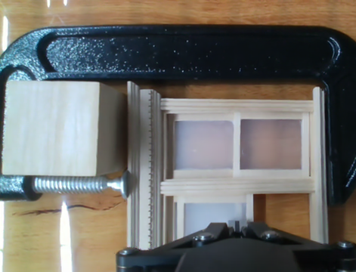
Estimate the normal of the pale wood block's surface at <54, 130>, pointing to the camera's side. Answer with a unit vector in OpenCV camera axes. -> [-0.18, -0.02, -0.98]
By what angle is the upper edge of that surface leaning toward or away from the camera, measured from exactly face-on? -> Away by 3°
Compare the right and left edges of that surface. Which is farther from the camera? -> Left
